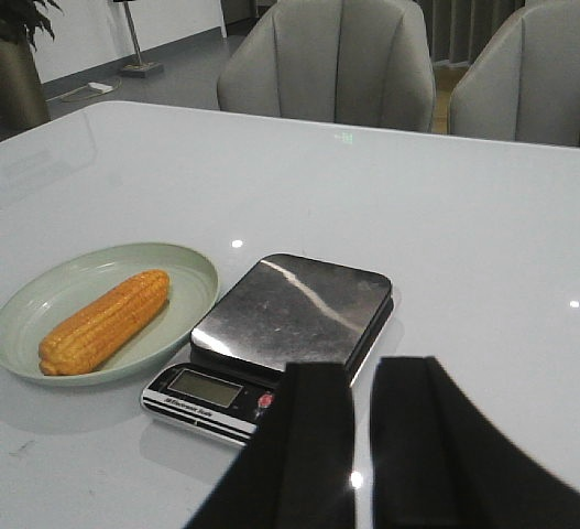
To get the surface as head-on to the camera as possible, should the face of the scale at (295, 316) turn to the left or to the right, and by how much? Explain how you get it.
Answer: Normal (right, down, forward): (-0.10, -0.82, -0.56)
Result: Turn it 9° to the right.
